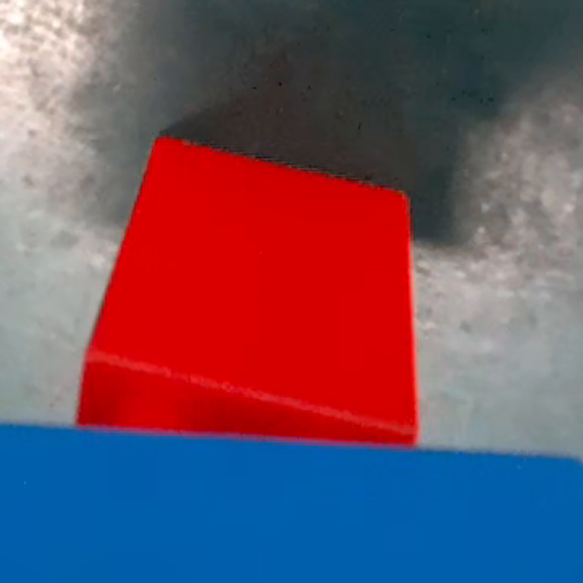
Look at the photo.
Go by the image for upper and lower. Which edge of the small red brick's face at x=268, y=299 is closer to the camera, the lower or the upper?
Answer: The lower edge
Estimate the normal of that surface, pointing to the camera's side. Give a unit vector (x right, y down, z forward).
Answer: x=0.21, y=-0.75, z=-0.62
